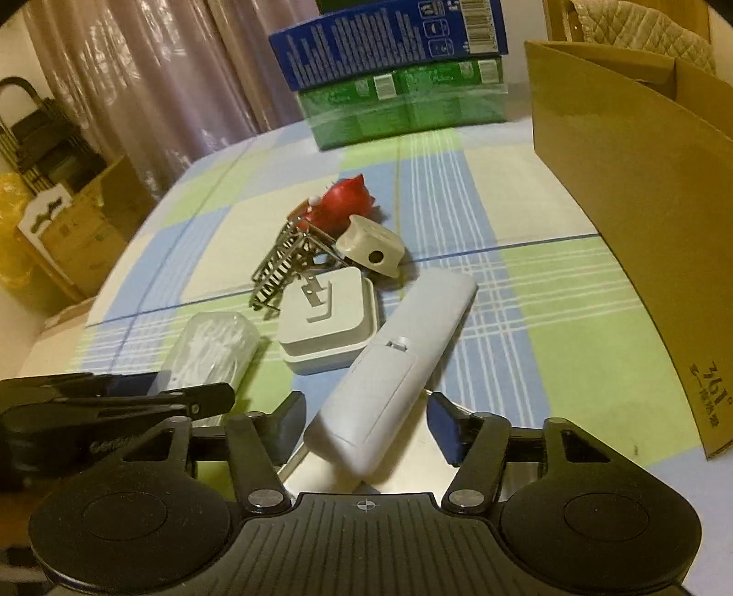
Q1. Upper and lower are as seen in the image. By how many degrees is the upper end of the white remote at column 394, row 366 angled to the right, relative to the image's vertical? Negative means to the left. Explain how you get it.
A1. Ends: upper column 457, row 267; lower column 327, row 462
Result: 34

